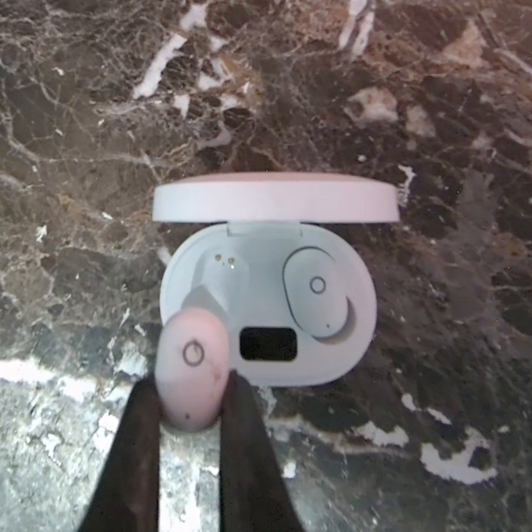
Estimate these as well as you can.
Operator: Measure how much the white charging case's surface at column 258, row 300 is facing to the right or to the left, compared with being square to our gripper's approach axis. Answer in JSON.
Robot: {"direction": "left", "degrees": 5}
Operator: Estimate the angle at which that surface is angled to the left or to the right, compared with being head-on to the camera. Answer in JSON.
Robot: {"direction": "right", "degrees": 6}
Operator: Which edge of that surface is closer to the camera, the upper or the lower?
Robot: upper
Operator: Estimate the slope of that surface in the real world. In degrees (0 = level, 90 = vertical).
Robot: 1 degree
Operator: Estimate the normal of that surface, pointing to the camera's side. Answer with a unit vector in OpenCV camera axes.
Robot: x=0.11, y=0.08, z=-0.99
